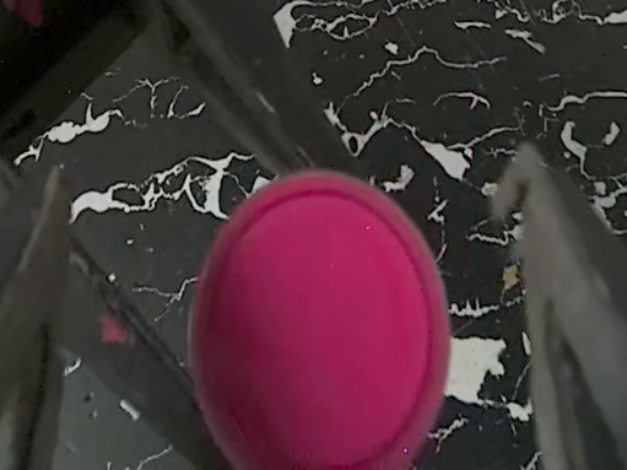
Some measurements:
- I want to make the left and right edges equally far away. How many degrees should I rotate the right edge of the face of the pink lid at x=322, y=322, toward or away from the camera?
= Turn it away from the camera by 1 degree
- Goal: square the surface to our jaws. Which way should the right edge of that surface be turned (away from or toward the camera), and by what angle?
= Turn it away from the camera by 3 degrees
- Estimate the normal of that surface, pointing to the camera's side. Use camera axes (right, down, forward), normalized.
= [-0.03, -0.13, -0.99]
